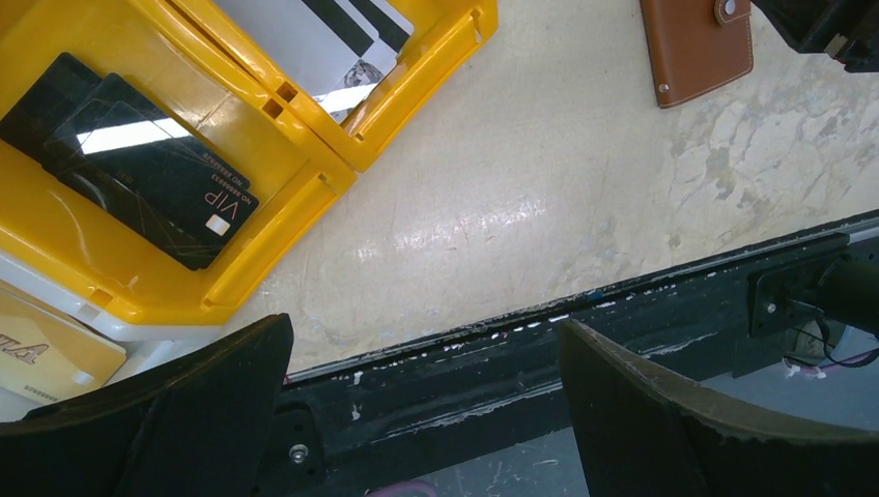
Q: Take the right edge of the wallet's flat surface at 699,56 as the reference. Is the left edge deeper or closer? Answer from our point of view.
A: closer
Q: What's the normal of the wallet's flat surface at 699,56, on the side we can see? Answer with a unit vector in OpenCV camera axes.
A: x=0.25, y=0.31, z=-0.92
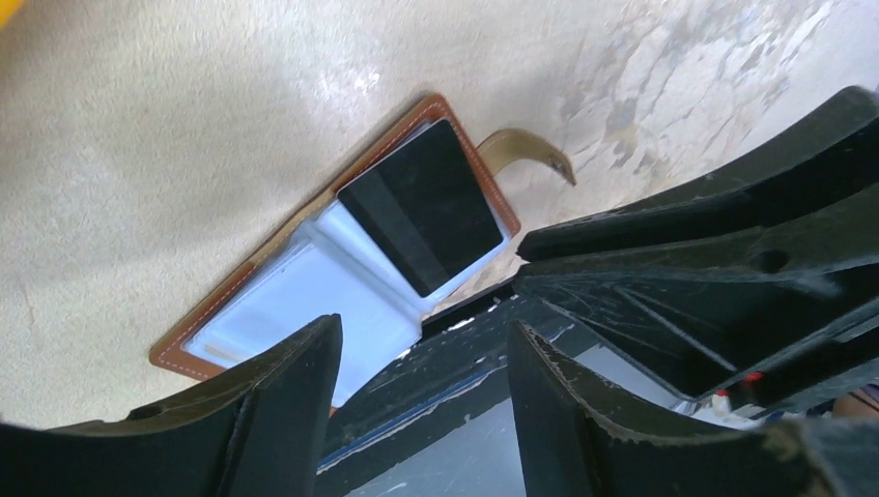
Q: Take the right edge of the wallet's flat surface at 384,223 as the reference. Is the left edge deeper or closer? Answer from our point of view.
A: closer
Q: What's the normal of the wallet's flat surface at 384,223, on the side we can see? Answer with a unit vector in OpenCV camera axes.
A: x=0.51, y=0.50, z=-0.70
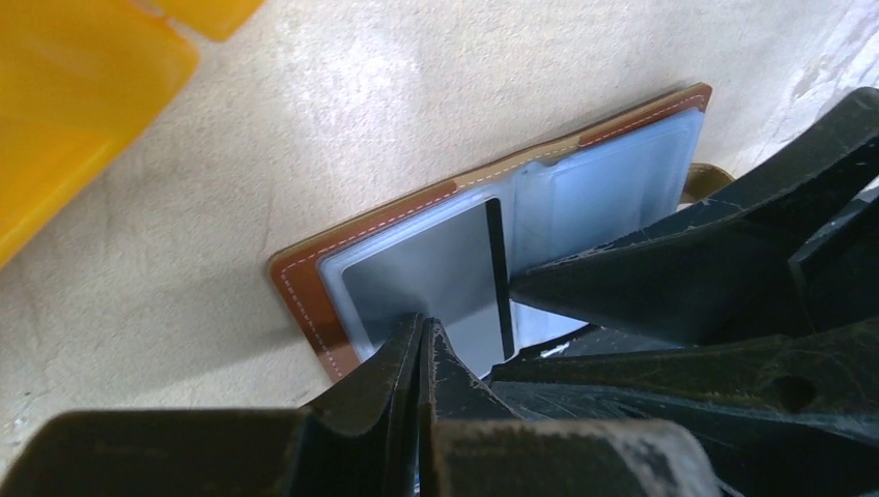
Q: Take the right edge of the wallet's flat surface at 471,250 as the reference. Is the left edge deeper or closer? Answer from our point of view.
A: closer
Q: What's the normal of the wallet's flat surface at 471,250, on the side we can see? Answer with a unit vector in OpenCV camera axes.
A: x=0.41, y=0.54, z=-0.73
